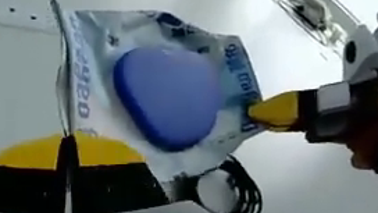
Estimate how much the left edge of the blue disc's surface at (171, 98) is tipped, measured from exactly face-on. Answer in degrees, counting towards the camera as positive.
41
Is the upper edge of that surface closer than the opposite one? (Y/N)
N
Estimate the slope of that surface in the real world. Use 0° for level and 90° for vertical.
16 degrees
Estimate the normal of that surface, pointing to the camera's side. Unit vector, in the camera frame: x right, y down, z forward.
(0.65, -0.36, -0.67)
